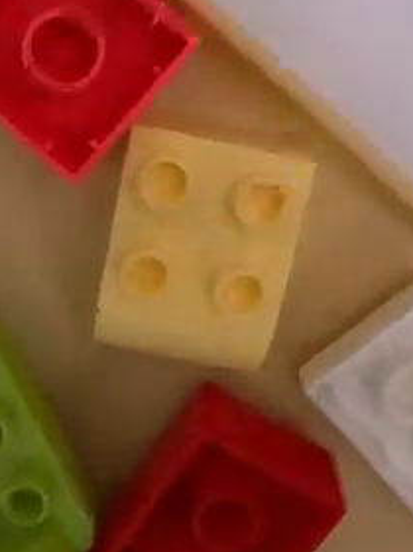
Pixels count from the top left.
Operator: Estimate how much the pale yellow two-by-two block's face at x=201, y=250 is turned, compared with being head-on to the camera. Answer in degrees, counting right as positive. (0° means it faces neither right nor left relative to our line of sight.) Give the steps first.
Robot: Normal (right, down, forward): (0.03, 0.38, -0.93)
Result: 1
